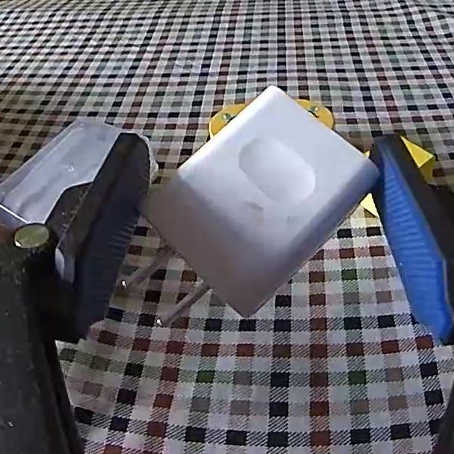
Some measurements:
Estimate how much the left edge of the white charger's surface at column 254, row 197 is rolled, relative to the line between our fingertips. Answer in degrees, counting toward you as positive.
-3
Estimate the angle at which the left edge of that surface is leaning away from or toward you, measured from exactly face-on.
Away by 3 degrees
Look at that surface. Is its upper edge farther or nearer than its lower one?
Farther
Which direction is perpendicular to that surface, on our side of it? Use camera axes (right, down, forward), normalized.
[-0.10, -0.15, -0.98]
